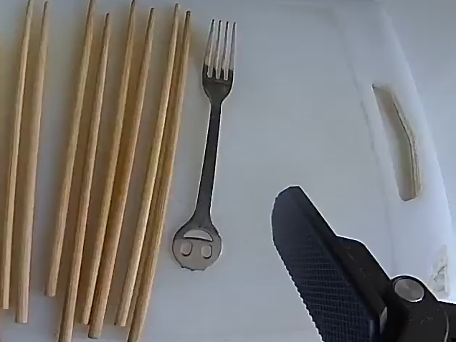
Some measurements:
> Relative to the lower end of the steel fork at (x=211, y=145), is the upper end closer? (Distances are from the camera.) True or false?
False
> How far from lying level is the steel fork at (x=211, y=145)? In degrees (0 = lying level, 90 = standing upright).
1 degree
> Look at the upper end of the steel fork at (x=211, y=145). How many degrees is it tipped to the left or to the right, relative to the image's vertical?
7 degrees to the right
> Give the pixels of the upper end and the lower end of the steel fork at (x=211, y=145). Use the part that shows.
(x=222, y=20) and (x=193, y=269)
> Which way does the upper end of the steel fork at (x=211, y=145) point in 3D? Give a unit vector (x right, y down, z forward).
x=0.09, y=-0.92, z=0.39
